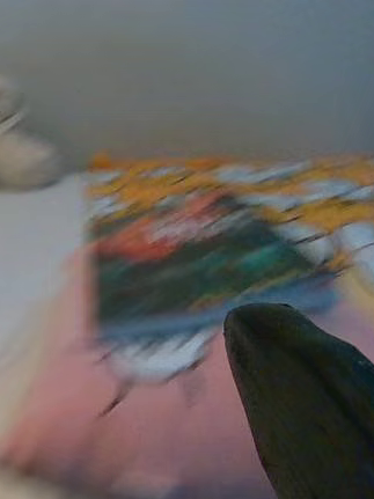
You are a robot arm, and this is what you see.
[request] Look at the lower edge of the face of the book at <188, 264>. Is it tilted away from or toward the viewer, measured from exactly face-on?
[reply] Toward.
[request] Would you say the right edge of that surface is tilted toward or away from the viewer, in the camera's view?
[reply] Toward.
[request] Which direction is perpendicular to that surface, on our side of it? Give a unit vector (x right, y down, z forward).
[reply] (-0.15, -0.89, -0.42)
